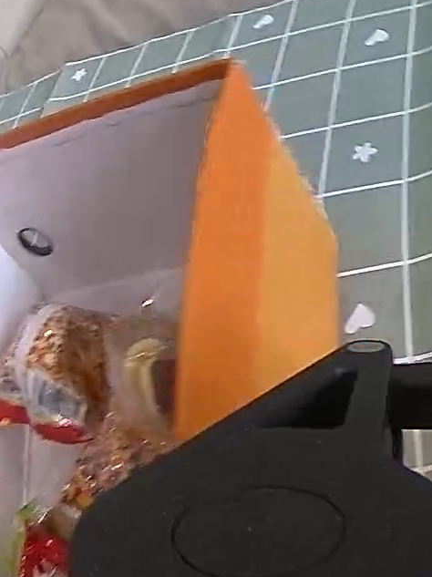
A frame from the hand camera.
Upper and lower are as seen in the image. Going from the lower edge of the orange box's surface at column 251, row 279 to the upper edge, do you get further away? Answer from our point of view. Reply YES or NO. YES
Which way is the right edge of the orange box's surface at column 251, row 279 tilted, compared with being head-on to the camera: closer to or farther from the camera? farther
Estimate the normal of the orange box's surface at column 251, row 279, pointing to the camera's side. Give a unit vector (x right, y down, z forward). x=0.86, y=-0.18, z=-0.48
